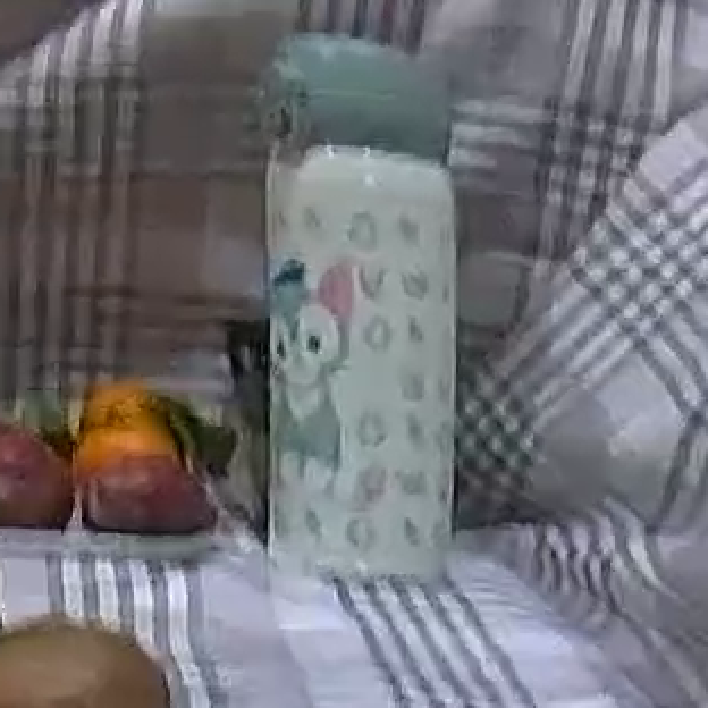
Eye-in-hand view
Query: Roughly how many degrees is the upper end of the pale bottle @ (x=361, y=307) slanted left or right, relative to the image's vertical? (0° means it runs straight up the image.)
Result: Left by 1 deg.
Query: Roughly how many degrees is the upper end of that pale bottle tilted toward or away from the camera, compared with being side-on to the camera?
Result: Away by 2 deg.
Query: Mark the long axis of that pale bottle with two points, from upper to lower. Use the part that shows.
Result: (x=350, y=39) and (x=358, y=578)
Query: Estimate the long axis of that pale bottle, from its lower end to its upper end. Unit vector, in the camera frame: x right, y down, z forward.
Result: [0.05, -1.00, 0.01]
